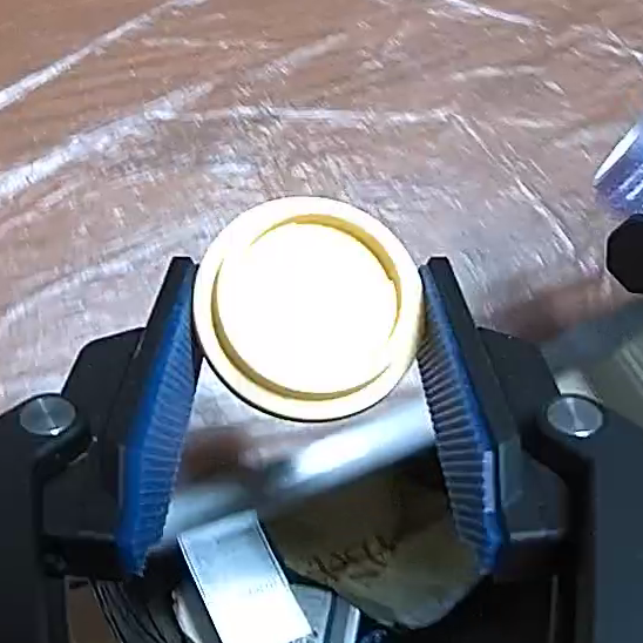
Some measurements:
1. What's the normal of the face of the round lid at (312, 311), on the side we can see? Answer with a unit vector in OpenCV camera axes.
[0.17, -0.32, -0.93]
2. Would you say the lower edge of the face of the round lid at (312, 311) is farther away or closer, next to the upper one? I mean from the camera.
closer
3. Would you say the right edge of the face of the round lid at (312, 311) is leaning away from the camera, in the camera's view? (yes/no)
yes
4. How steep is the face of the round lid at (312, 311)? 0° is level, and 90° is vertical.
5°
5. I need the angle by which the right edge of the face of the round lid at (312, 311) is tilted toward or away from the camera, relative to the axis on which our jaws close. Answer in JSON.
{"direction": "away", "degrees": 8}
